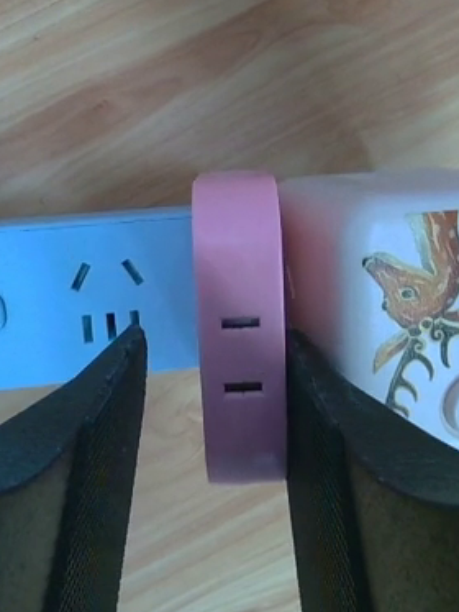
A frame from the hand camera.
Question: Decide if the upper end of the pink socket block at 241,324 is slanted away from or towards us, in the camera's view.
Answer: Towards us.

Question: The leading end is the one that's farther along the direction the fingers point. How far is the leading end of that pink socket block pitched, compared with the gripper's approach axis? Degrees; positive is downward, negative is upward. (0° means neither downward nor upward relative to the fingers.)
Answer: -50

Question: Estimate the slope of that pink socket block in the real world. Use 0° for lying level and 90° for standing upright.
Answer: 2°.

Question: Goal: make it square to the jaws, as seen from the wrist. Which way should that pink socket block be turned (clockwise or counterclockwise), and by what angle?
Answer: Turn it 4° clockwise.

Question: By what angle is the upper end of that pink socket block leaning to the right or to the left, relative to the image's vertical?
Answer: 2° to the left.

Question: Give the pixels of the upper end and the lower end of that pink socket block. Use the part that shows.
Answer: 236,173 and 246,482

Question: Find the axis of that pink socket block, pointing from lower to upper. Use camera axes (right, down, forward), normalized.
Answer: [-0.04, -0.97, -0.23]

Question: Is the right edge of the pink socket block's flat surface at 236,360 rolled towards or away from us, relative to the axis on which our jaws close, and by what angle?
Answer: 7° away from us.

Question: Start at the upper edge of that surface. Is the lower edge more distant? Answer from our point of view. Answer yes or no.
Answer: Yes.

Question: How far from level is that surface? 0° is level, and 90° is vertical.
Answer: 4°.

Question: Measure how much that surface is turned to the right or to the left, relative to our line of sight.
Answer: 10° to the right.

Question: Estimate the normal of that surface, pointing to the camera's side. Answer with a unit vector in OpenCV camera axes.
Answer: [0.15, 0.26, -0.95]

